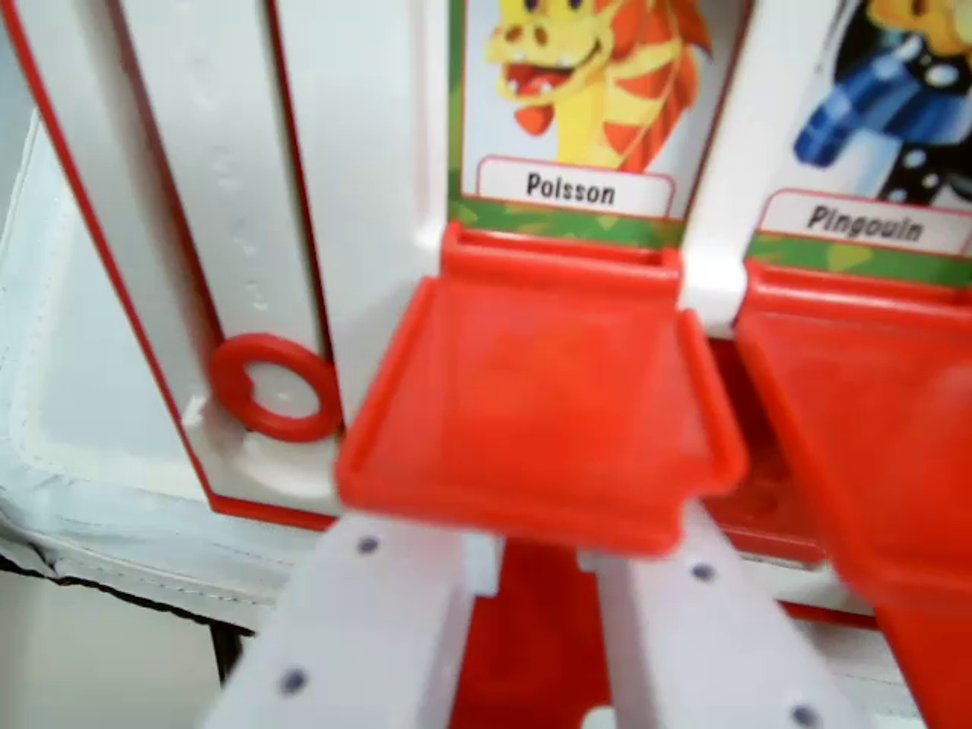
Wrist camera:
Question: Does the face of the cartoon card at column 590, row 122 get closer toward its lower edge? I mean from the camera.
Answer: no

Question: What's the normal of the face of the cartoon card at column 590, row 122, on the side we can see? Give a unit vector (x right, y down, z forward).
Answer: x=-0.11, y=0.60, z=-0.80

